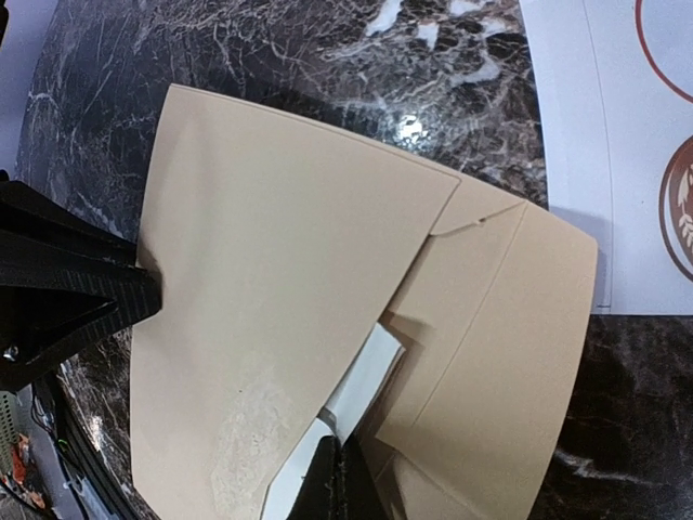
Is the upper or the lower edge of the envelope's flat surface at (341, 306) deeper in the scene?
the lower edge
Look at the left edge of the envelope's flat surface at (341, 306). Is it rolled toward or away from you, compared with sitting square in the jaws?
away from me
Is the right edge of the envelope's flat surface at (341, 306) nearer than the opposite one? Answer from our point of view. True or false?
true
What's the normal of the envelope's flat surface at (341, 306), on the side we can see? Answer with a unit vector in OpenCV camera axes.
(-0.47, 0.09, -0.88)
